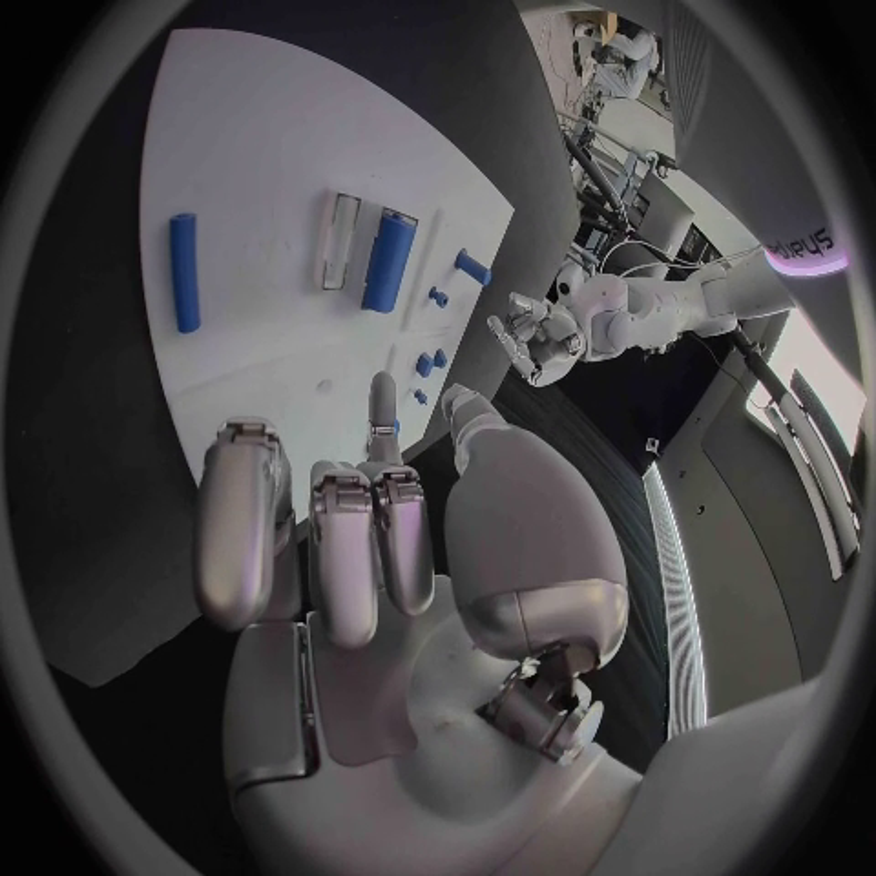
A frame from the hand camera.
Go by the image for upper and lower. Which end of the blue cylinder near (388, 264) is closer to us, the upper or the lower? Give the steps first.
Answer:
Ends: upper (401, 215); lower (377, 313)
Axis, lower to upper (right, down, forward): (0.37, -0.67, -0.64)
Result: upper
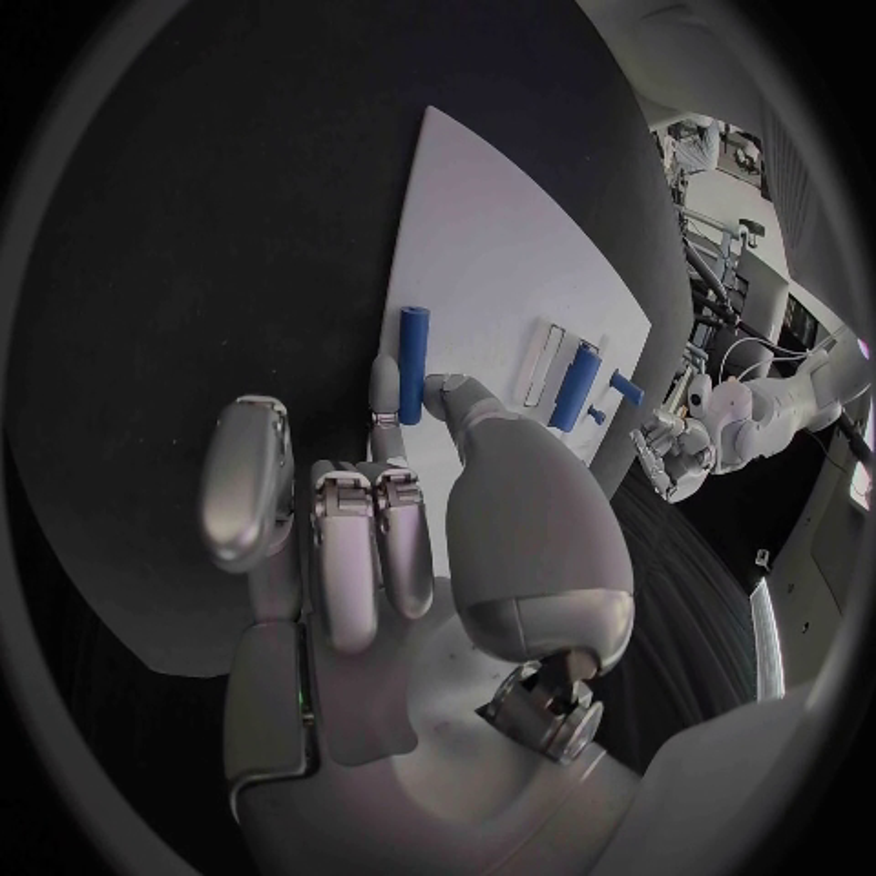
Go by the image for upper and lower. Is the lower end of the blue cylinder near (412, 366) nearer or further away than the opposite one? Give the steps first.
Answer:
Ends: lower (410, 424); upper (415, 307)
Axis, upper to lower (right, down, forward): (-0.10, 0.81, 0.58)
Result: further away
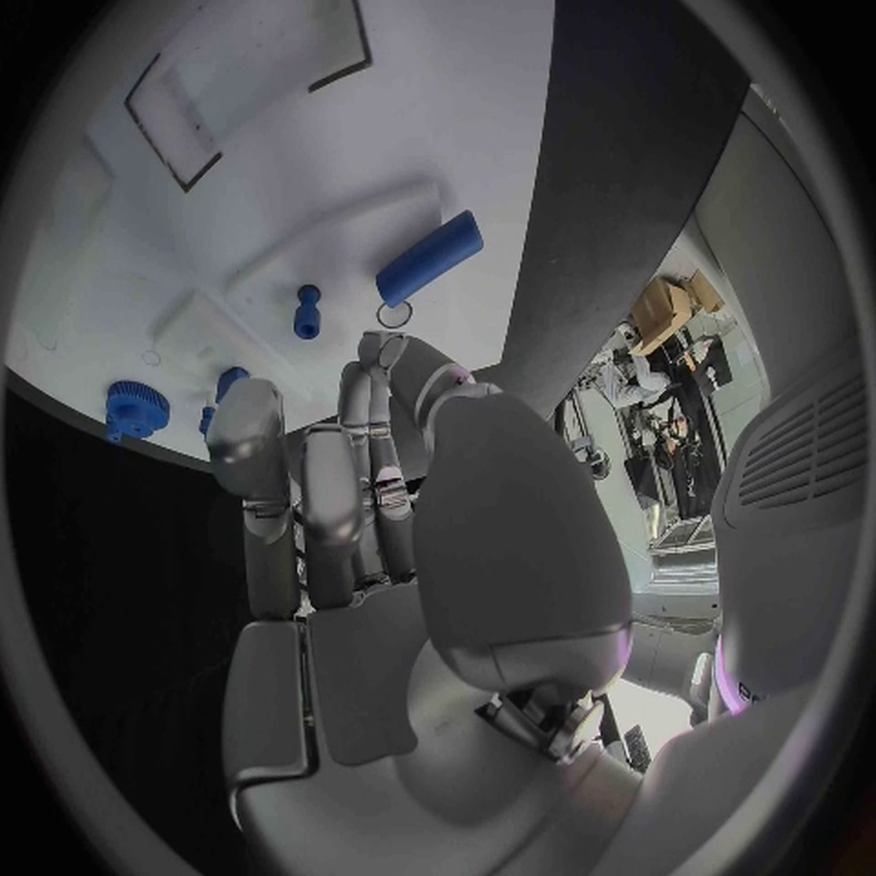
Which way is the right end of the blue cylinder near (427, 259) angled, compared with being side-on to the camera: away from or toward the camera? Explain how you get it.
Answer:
Ends: right (476, 225); left (381, 296)
Axis, left to right (right, down, forward): (0.85, -0.34, -0.40)
Result: toward
